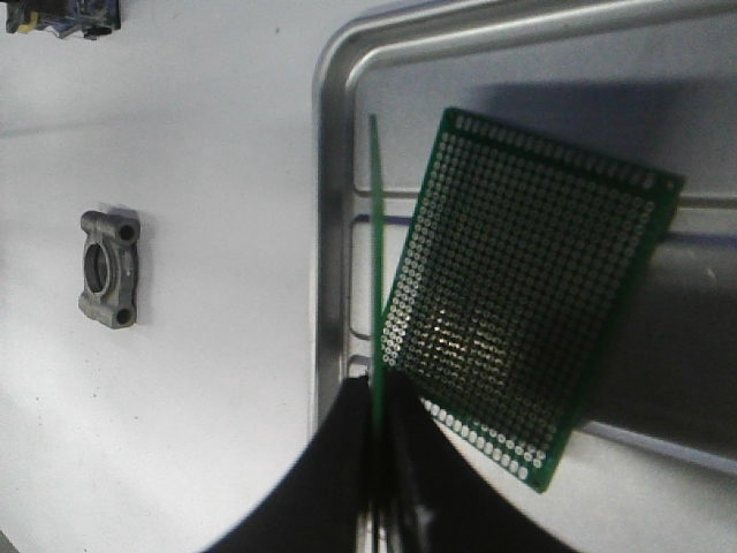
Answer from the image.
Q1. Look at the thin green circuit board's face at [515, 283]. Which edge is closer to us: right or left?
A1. The right edge

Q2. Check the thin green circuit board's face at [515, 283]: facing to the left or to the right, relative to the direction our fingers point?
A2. To the left

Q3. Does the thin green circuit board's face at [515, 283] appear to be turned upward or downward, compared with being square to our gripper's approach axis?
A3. Upward

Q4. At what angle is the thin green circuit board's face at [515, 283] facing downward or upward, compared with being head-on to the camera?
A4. 7° downward

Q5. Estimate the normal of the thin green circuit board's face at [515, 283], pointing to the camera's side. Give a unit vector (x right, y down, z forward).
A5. x=-0.65, y=0.09, z=-0.75

